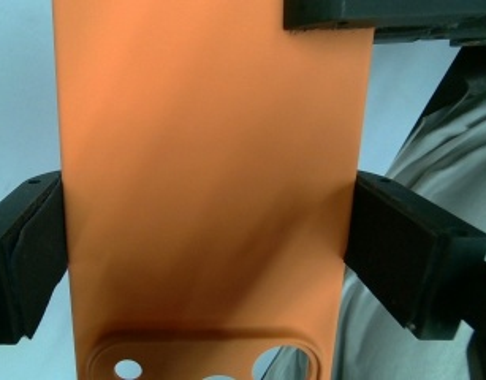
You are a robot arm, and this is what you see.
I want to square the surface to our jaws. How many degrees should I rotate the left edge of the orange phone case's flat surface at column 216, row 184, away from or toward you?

turn it 1 degree away from me

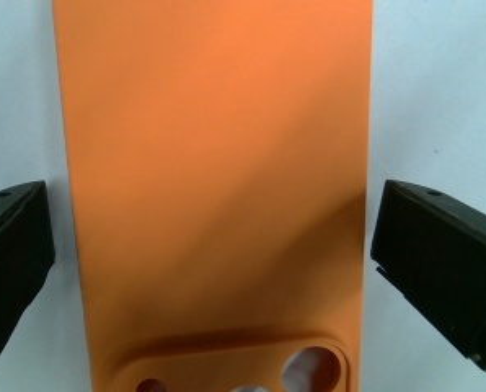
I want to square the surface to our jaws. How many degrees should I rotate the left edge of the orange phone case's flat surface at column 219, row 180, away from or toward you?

turn it 6 degrees away from me

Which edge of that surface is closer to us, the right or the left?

left

